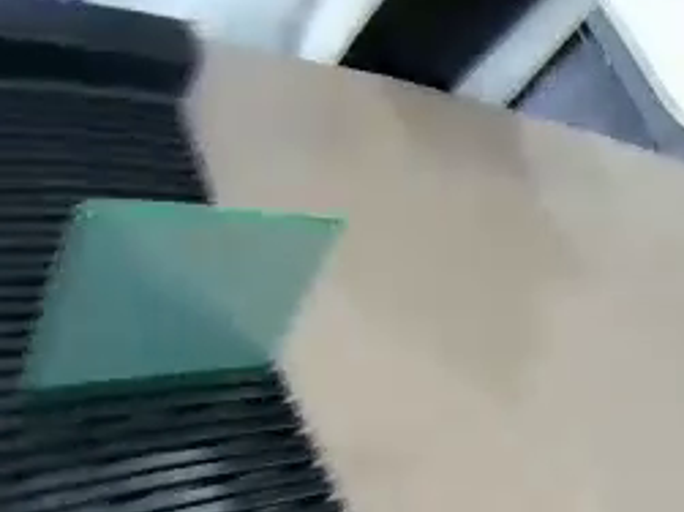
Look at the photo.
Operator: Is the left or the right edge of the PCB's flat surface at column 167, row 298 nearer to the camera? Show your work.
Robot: Normal (right, down, forward): [0.50, 0.63, -0.59]
Result: left
